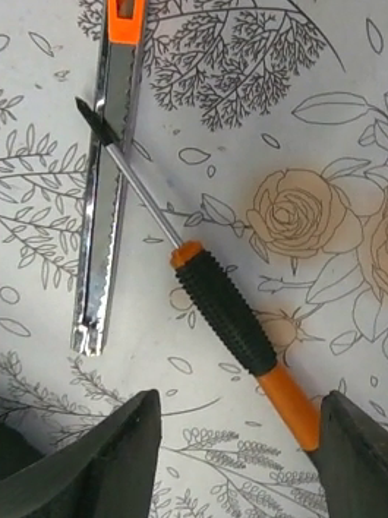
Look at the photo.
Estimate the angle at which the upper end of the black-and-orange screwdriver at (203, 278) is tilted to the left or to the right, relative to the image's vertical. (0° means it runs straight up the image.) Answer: 35° to the left
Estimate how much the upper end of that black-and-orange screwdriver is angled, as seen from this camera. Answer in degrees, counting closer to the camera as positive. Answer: 9
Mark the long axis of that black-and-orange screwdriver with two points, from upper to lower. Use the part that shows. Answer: (77, 98) and (320, 445)
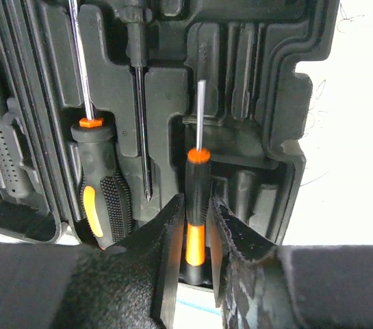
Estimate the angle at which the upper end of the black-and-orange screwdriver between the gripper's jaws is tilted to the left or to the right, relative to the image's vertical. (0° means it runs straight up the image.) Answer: 2° to the right
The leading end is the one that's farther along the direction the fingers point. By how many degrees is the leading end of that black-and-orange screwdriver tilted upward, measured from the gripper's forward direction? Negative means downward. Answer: 64
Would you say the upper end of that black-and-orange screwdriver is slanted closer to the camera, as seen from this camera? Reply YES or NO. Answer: YES
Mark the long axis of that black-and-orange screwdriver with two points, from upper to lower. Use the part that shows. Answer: (202, 80) and (194, 284)
